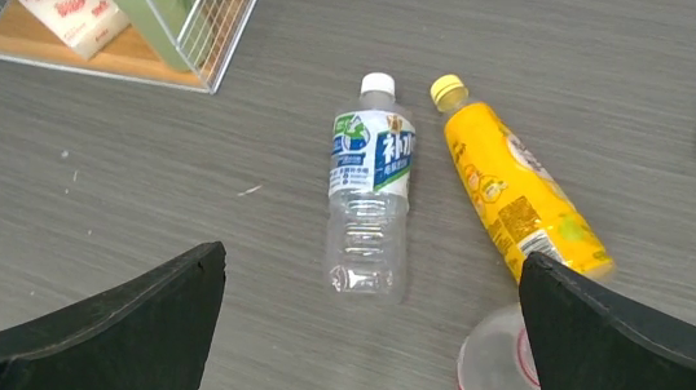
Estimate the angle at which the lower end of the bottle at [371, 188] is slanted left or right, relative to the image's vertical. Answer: 6 deg left
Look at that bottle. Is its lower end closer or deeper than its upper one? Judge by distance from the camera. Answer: closer
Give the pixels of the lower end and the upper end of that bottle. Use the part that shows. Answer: [359, 302] and [382, 73]
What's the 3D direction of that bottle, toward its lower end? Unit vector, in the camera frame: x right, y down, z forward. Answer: (-0.11, 0.94, -0.31)
